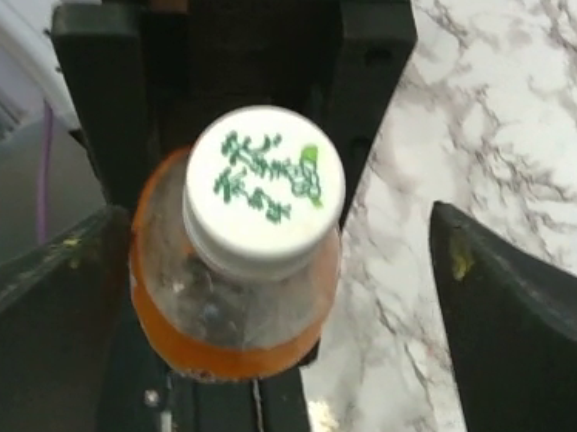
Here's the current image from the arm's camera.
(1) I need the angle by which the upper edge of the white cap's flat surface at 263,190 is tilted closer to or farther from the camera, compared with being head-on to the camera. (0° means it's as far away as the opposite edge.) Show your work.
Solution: Normal (right, down, forward): [0.05, -0.22, -0.97]
Result: 15° farther
